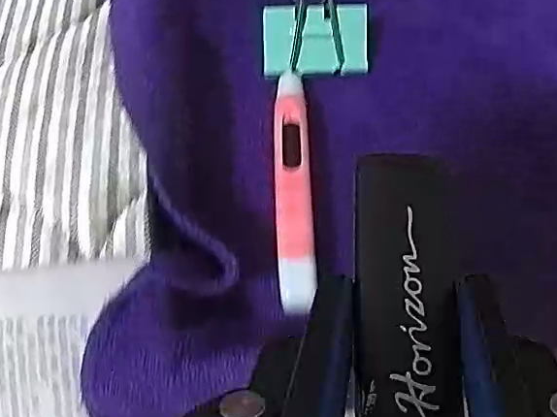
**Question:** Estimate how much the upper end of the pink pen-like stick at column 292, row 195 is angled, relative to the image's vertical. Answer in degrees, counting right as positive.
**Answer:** -3

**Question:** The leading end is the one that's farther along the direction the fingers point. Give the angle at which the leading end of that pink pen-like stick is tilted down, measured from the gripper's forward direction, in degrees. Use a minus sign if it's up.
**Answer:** -43

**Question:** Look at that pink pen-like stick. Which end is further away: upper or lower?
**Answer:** upper

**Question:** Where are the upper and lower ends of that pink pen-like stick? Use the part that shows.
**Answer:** column 289, row 76 and column 299, row 314

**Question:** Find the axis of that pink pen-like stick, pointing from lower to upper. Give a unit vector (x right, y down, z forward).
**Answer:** [-0.03, -0.90, 0.43]

